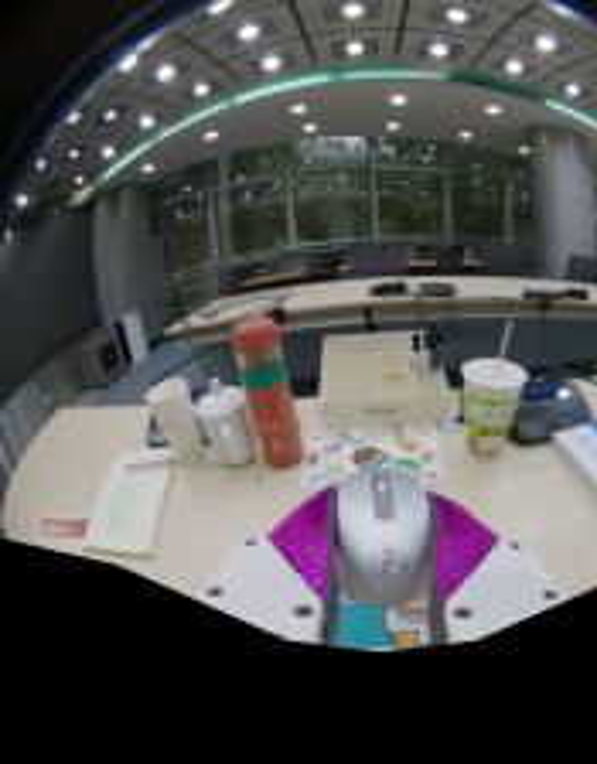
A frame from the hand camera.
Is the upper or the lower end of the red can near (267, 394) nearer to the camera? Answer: the upper end
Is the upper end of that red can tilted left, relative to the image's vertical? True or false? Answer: true
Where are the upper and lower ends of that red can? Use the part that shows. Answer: (251, 319) and (289, 467)
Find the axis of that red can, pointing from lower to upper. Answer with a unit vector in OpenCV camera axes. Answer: (-0.19, -0.91, -0.36)
